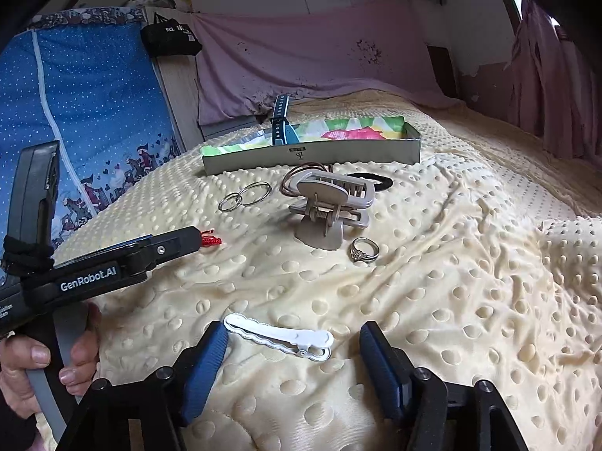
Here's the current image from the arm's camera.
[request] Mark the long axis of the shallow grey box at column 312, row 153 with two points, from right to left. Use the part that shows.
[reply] column 421, row 153 and column 203, row 167
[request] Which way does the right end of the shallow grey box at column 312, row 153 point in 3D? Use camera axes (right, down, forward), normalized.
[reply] [0.94, 0.03, -0.35]
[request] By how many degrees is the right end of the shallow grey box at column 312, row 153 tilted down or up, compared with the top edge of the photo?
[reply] up by 4 degrees
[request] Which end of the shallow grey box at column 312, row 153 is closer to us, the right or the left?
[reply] the right end
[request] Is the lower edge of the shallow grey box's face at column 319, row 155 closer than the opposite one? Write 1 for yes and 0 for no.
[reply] 0
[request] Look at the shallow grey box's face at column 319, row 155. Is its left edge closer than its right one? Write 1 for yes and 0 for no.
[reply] 0
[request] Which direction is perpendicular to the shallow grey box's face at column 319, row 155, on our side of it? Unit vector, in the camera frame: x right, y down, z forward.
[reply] [-0.31, 0.56, -0.77]
